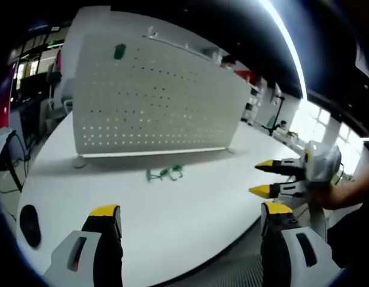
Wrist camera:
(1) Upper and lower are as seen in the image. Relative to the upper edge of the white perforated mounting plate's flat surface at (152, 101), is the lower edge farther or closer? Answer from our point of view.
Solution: Farther.
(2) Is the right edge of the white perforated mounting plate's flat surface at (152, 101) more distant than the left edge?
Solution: Yep.
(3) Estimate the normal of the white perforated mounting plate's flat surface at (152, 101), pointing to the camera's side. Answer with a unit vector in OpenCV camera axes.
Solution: (0.49, 0.48, -0.72)
